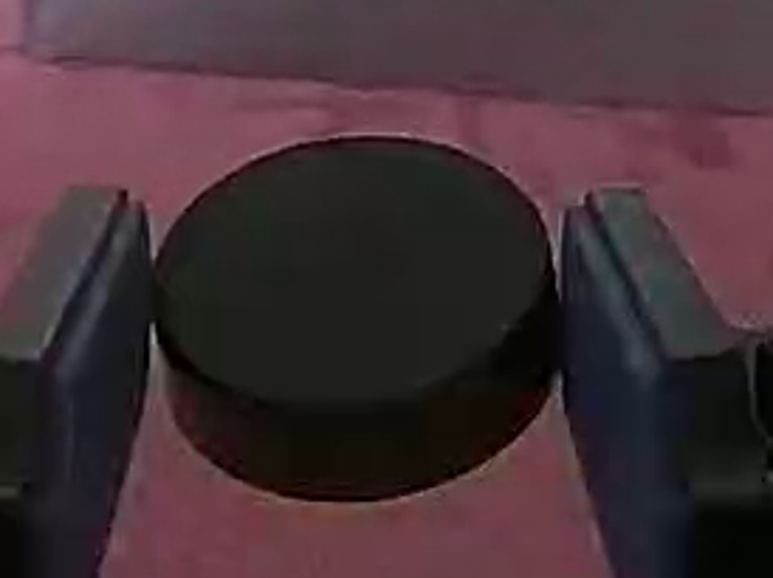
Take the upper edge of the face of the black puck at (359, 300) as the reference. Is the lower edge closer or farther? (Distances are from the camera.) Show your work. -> Normal (right, down, forward): (-0.05, -0.71, -0.71)
Result: closer
